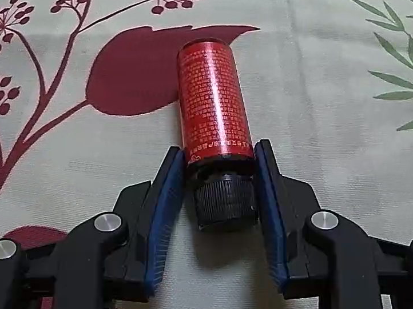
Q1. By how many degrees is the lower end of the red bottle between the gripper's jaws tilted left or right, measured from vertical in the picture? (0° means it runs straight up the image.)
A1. Right by 8°.

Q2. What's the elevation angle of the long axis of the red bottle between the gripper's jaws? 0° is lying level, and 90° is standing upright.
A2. 4°.

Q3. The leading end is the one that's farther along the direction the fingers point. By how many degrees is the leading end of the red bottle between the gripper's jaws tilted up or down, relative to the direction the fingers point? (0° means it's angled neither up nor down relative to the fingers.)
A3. Up by 38°.

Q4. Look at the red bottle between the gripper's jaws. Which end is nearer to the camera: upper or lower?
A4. Lower.

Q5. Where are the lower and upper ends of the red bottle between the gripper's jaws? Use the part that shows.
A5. (227,231) and (200,40)

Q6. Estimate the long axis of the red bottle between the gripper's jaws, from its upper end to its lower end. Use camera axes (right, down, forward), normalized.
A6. x=0.12, y=0.92, z=-0.38

